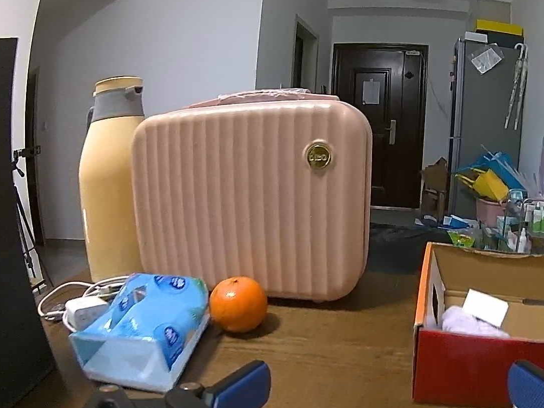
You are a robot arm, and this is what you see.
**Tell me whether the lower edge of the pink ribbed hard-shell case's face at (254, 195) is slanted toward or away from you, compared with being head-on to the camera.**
away

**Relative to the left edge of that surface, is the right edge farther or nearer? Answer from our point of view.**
nearer

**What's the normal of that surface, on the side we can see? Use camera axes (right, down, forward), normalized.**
[-0.32, 0.18, -0.93]

